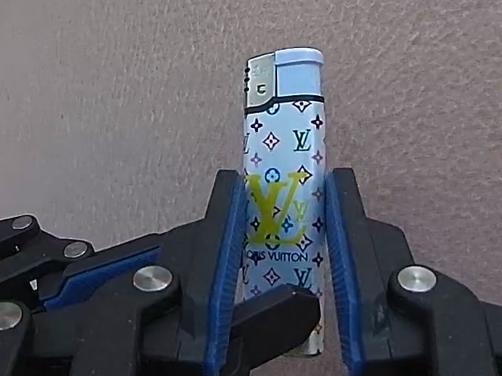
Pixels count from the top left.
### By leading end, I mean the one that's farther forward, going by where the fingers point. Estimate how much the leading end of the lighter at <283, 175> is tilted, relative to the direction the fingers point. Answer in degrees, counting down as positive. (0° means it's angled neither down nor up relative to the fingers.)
-54

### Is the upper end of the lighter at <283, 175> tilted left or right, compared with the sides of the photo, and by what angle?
left by 1 degree

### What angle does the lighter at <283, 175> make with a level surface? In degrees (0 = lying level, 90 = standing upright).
2 degrees

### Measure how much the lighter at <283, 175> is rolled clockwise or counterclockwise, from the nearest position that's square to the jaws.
counterclockwise by 1 degree

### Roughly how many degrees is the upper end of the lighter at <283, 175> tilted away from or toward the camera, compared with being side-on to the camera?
away by 8 degrees

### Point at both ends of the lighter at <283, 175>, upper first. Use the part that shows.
<282, 47> and <285, 302>

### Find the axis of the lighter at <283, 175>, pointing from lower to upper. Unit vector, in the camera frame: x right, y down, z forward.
x=0.01, y=-0.99, z=0.11

